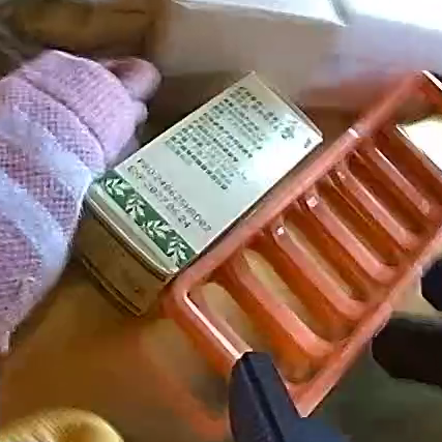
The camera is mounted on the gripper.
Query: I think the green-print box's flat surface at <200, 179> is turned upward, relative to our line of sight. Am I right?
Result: yes
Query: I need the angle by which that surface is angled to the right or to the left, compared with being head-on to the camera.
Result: right by 20 degrees
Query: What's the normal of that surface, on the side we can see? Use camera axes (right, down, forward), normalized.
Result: [0.33, -0.44, -0.84]
